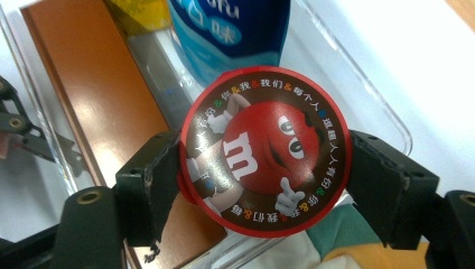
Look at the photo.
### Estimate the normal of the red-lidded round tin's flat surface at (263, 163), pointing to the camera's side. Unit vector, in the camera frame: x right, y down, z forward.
x=0.00, y=-0.12, z=-0.99

